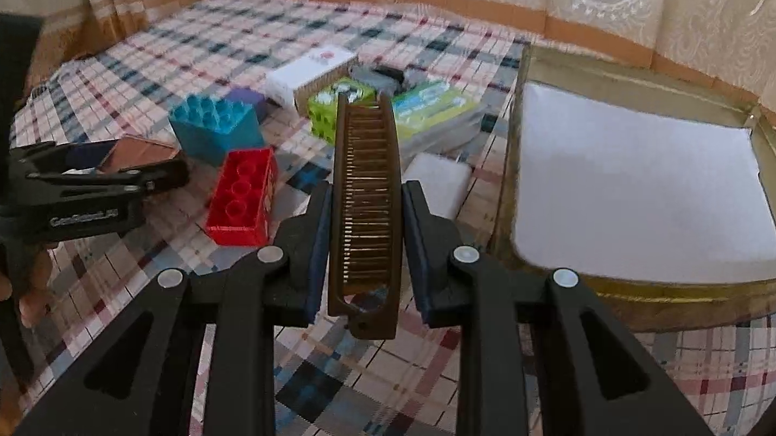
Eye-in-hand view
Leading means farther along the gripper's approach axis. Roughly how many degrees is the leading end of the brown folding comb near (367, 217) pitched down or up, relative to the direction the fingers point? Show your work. Ends: upper (366, 94); lower (367, 339)
Axis, lower to upper (right, down, forward): [-0.03, -0.95, 0.31]
Fingers: [-0.07, -0.56, 0.82]
Result: up by 38 degrees
